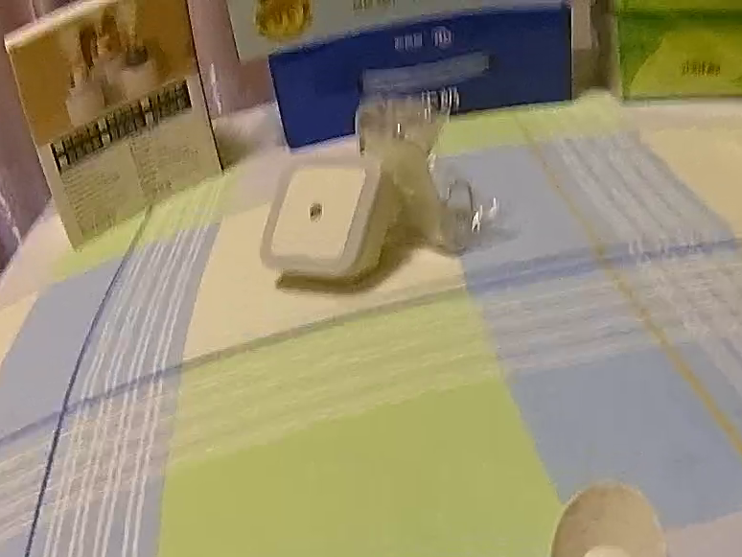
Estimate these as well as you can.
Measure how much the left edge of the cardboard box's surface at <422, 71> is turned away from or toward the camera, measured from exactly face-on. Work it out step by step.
Normal (right, down, forward): [0.04, 0.45, -0.89]
Result: 4 degrees toward
